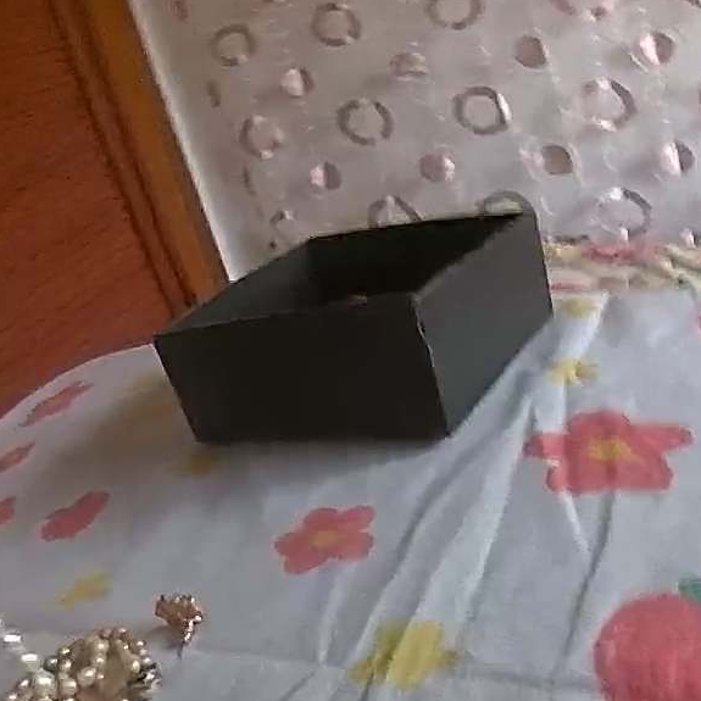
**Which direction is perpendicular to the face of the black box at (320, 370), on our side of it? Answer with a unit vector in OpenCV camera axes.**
(-0.48, 0.43, -0.77)

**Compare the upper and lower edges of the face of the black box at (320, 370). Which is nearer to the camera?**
Upper

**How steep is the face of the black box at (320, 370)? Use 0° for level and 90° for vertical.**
90 degrees

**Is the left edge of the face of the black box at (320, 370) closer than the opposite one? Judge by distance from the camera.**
No

